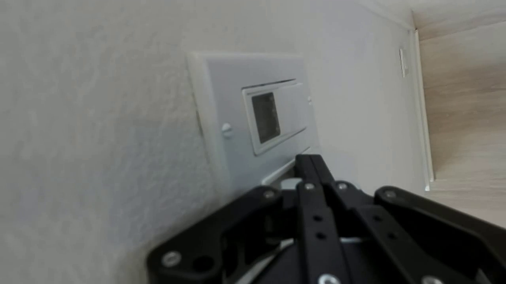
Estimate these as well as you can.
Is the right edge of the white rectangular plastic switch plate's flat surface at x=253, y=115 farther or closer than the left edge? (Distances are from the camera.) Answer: Farther.
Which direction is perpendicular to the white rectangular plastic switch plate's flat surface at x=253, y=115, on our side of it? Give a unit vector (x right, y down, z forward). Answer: [0.81, -0.08, -0.58]
